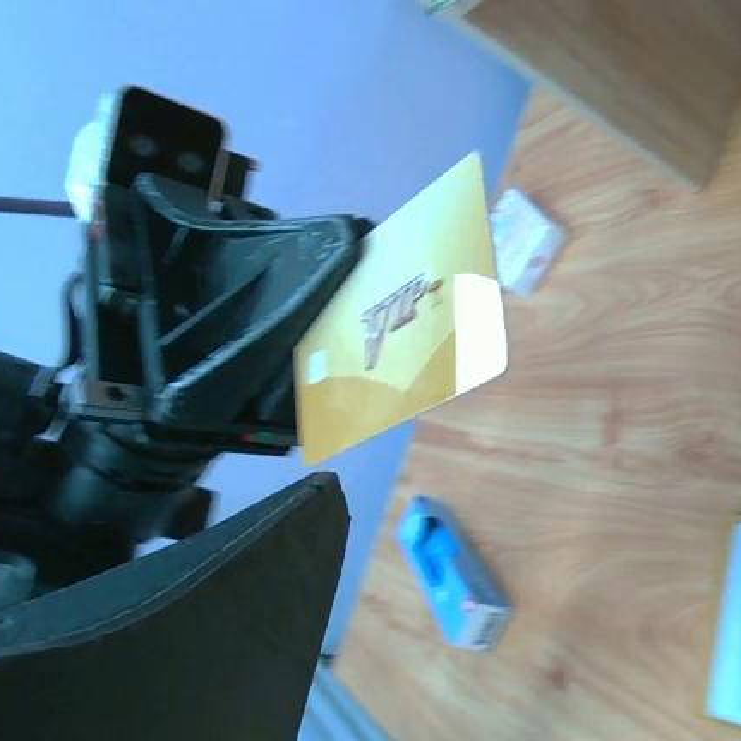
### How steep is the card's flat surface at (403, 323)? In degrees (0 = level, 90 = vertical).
16 deg

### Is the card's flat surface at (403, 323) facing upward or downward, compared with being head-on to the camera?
upward

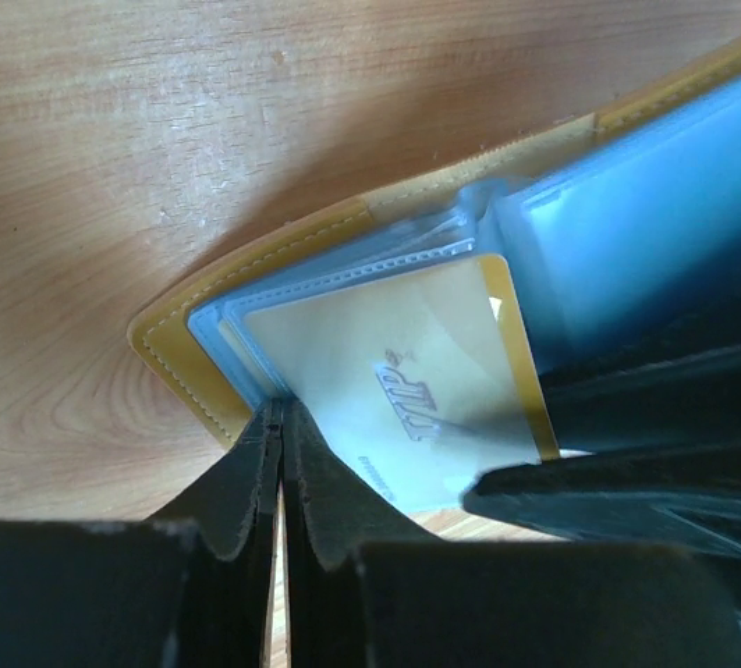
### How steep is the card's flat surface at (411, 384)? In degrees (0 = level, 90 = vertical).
40 deg

